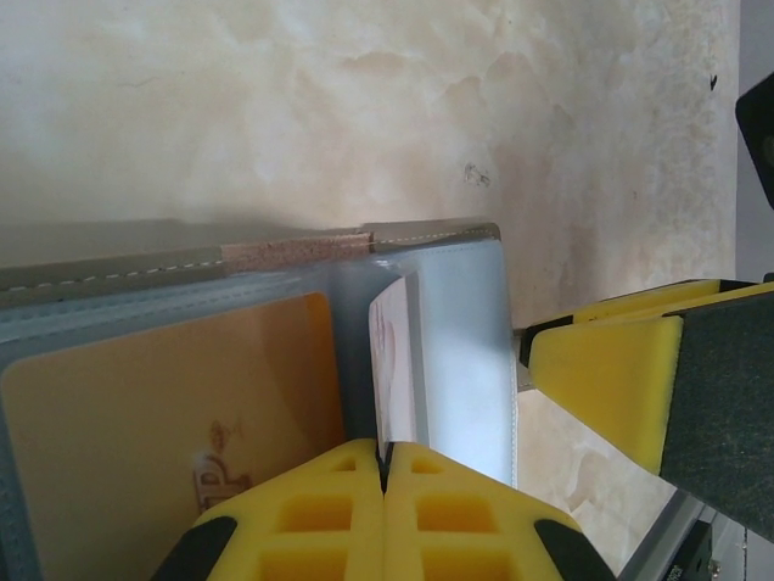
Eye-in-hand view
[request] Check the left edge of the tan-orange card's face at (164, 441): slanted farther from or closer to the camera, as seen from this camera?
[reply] Closer.
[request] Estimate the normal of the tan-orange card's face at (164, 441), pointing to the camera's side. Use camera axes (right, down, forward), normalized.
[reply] [0.72, 0.03, -0.70]
